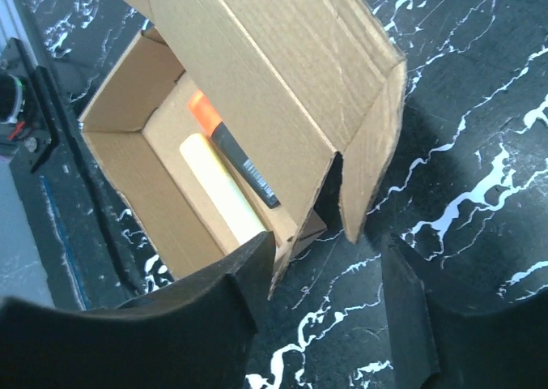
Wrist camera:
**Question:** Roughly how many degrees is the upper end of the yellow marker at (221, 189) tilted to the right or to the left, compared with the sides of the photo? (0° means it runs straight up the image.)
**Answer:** Left by 33 degrees.

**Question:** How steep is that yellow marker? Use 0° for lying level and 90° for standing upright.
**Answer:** 11 degrees.

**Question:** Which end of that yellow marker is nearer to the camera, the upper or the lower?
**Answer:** Lower.

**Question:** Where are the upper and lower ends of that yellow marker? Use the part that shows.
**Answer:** (188, 137) and (253, 237)

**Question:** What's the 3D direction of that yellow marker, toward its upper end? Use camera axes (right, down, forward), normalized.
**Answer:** x=-0.54, y=-0.81, z=0.23

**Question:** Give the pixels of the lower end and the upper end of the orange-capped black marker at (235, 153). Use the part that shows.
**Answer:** (275, 206) and (190, 95)

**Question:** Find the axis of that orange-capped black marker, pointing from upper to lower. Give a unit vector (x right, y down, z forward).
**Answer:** x=0.59, y=0.77, z=-0.24

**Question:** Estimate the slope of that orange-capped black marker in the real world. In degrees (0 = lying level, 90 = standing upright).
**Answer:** 12 degrees.

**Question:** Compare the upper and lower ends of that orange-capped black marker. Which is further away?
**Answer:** Upper.

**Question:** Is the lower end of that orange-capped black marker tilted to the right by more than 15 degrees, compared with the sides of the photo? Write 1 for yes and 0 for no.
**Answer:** 1

